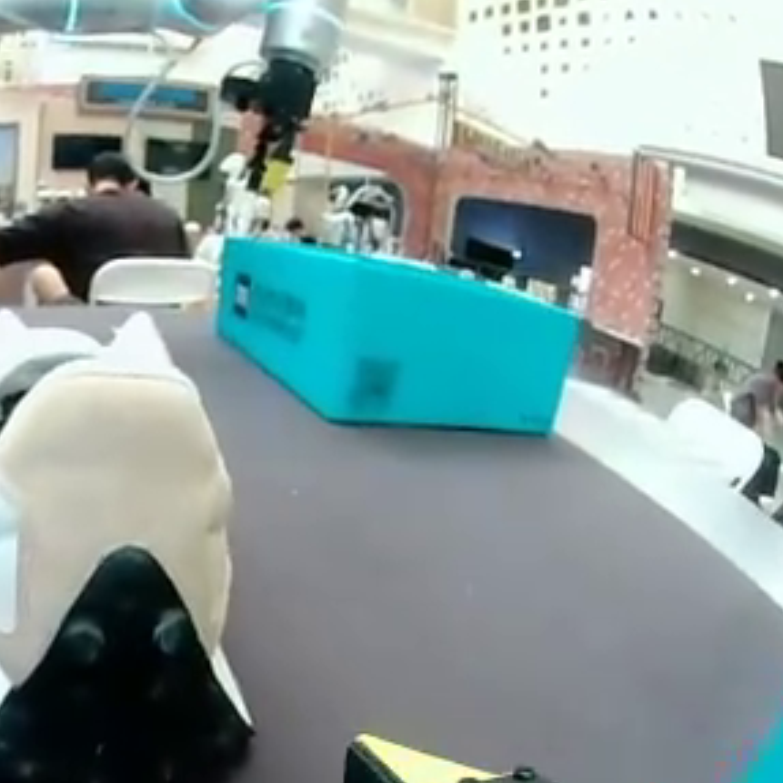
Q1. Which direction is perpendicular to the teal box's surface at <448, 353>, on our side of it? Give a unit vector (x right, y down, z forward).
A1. [0.52, 0.31, -0.80]

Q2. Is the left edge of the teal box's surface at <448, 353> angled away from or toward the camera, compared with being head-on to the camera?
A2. Toward

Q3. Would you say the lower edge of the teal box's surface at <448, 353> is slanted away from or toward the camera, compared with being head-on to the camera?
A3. Away

